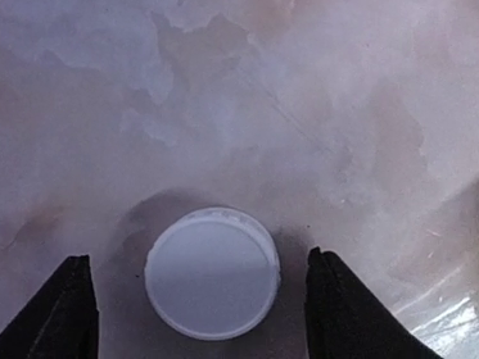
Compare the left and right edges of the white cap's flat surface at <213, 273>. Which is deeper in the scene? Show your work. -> Normal (right, down, forward): [-0.11, 0.00, -0.99]
Result: left
